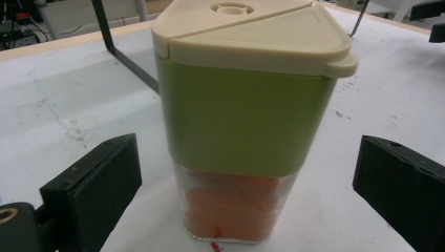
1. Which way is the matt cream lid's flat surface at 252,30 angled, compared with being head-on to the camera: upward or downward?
Upward.
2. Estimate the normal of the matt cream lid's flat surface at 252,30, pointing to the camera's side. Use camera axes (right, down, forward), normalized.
[0.04, -0.73, -0.68]
